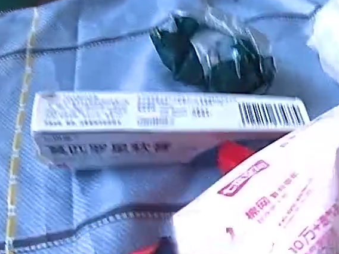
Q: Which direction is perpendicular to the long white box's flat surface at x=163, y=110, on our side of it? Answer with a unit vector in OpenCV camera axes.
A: (0.08, -0.56, -0.82)
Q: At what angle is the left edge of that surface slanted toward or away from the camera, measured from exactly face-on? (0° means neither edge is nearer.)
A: toward by 5°
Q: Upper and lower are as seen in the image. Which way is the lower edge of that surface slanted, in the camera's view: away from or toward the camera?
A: toward
